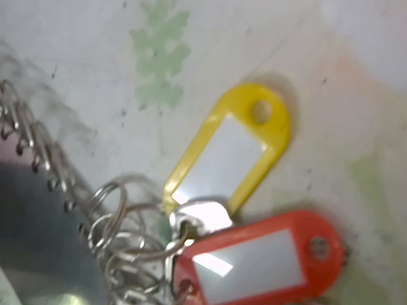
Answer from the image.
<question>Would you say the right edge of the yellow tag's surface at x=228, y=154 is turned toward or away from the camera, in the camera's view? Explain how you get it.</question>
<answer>Normal (right, down, forward): x=-0.48, y=0.04, z=-0.87
Result: toward</answer>
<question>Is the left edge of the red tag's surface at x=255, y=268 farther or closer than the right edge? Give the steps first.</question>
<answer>Normal (right, down, forward): x=-0.39, y=0.00, z=-0.92
Result: farther</answer>
